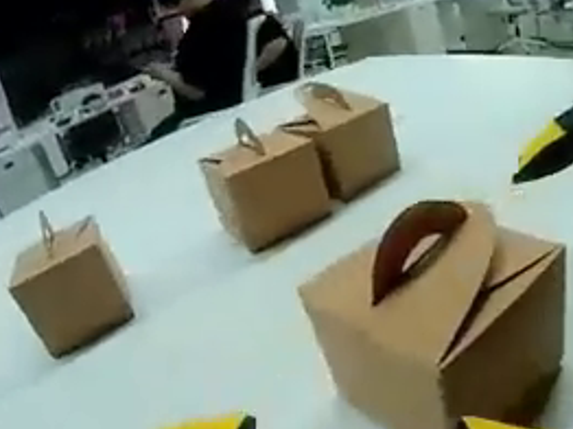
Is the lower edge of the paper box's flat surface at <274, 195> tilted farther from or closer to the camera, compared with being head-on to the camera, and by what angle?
Farther by 13 deg
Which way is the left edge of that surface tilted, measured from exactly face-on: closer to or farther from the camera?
Closer
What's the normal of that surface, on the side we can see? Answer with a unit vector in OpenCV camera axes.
(0.42, 0.25, -0.87)
